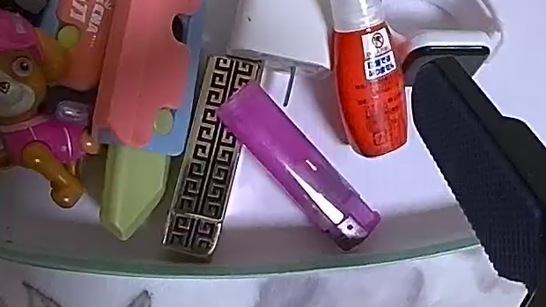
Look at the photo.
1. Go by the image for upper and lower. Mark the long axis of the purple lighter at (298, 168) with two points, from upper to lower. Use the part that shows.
(232, 94) and (365, 240)
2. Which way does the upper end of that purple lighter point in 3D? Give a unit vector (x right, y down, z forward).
[-0.63, -0.73, -0.28]
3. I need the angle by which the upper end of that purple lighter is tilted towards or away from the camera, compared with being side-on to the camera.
20° towards the camera
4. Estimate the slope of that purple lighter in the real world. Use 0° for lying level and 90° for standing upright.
15°
